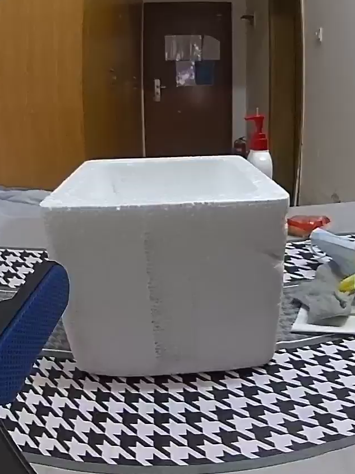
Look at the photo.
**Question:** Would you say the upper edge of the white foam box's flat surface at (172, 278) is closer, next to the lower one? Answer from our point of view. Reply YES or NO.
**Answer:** YES

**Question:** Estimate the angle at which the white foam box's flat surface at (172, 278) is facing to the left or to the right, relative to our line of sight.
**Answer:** to the right by 1 degree

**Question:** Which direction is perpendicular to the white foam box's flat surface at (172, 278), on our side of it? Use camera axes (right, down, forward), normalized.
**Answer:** [0.03, 0.40, -0.91]

